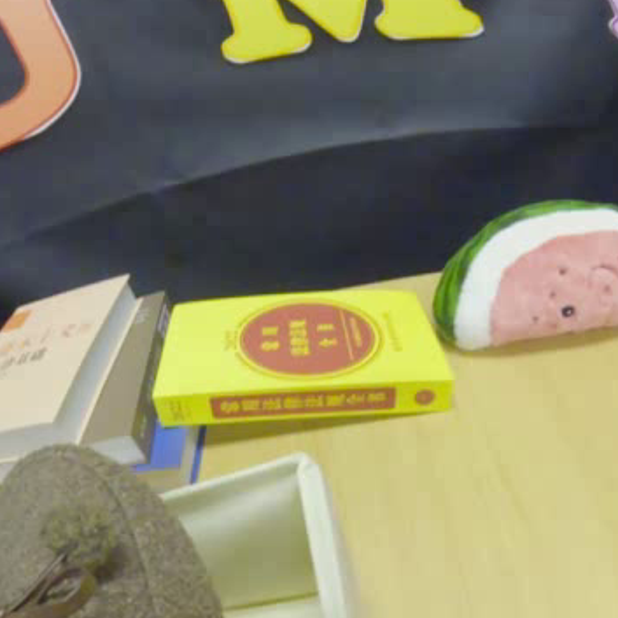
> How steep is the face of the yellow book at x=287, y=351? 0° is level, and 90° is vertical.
11 deg
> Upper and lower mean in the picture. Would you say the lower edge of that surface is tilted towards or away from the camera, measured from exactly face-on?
Towards
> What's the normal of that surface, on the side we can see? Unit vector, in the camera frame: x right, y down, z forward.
[-0.03, -0.85, -0.52]
